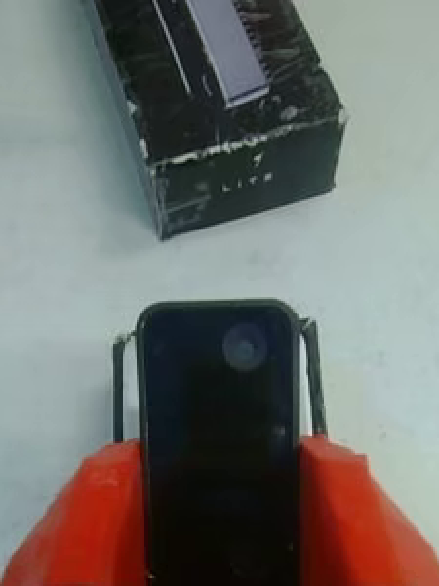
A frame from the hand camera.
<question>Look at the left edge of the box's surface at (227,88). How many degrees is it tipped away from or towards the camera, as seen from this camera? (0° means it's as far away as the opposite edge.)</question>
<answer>Away by 1 deg</answer>
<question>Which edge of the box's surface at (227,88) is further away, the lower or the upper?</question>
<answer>Upper</answer>
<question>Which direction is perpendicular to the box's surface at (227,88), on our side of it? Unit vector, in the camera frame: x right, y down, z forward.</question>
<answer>[-0.02, -0.60, -0.80]</answer>
